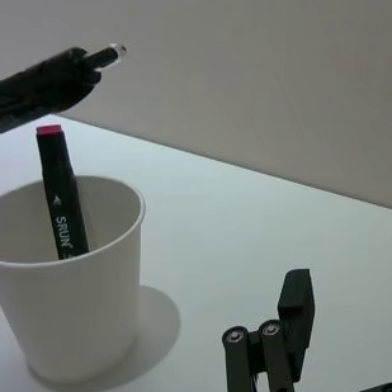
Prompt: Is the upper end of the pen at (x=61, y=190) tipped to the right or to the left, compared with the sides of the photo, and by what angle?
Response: to the left by 11 deg

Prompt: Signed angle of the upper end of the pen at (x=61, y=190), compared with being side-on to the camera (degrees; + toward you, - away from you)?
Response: 2

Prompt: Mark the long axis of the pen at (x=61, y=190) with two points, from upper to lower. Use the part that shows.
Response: (x=48, y=125) and (x=74, y=256)

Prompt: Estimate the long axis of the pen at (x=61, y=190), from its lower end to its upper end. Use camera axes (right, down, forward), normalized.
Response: (-0.19, -0.98, -0.09)

